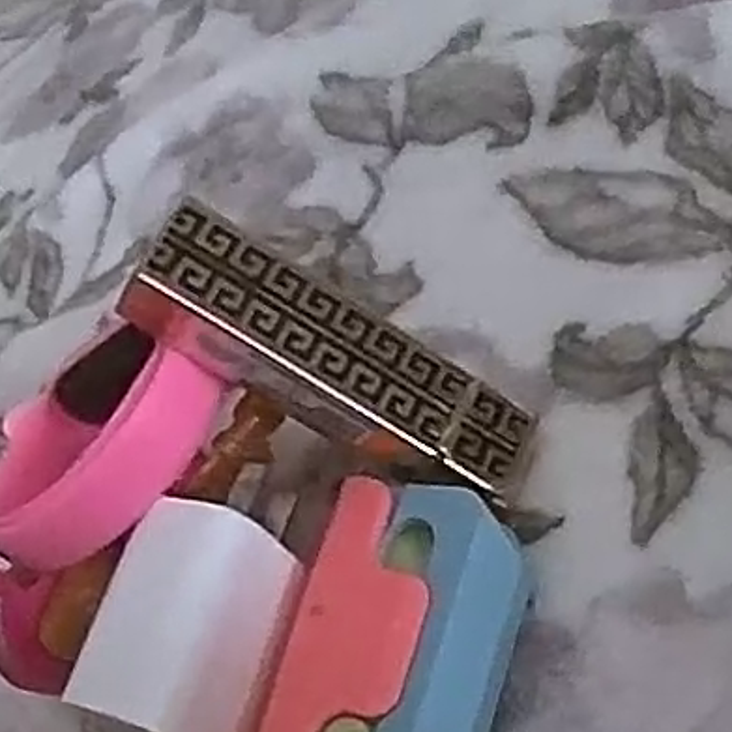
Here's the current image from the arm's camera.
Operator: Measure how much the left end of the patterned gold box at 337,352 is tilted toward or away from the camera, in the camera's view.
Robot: 7° toward the camera
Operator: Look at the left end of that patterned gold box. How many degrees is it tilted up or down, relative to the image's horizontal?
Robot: 33° up
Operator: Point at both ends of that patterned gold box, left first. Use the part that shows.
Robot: 150,234 and 524,474
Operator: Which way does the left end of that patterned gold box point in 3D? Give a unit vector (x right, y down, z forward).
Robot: x=-0.83, y=-0.54, z=-0.15
